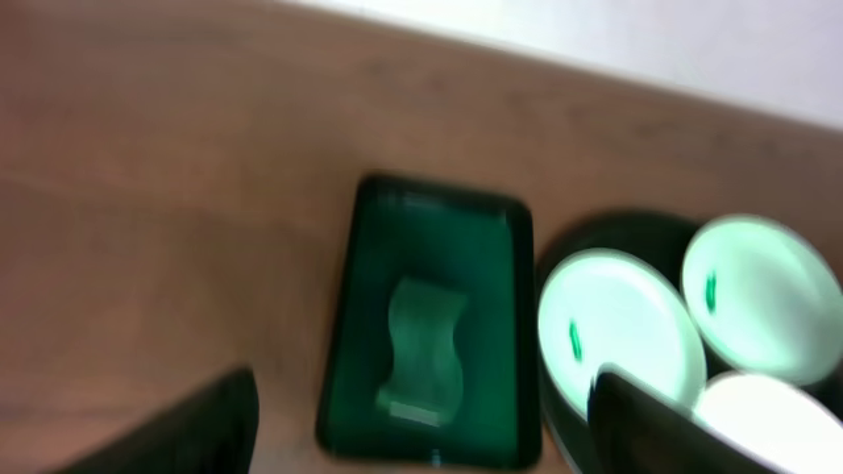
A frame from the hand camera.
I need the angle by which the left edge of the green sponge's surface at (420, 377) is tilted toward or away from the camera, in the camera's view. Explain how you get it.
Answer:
Normal (right, down, forward): (0.18, -0.50, -0.85)
Result: 11° toward
